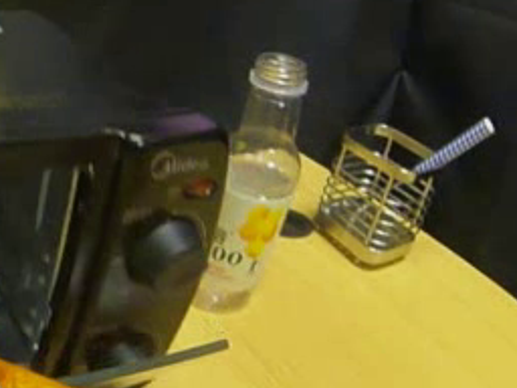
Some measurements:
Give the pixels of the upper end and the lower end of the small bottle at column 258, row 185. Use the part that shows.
column 281, row 54 and column 220, row 312
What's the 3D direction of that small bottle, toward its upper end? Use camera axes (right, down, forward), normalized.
x=0.20, y=-0.95, z=-0.25
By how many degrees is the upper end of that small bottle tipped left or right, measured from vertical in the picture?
13 deg right.
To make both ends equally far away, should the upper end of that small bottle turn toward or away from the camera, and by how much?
Turn it 14 deg away from the camera.
